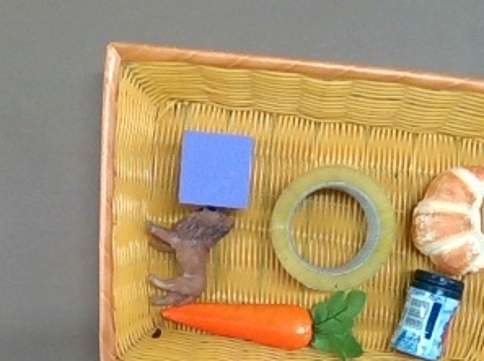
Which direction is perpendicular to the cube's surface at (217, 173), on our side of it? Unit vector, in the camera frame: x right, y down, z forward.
(-0.03, -0.03, -1.00)
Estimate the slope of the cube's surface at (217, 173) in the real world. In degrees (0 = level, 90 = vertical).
3 degrees
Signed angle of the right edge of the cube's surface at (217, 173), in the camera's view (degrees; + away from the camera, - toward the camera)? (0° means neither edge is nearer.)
-4
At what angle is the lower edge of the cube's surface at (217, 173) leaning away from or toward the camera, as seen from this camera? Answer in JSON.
{"direction": "toward", "degrees": 2}
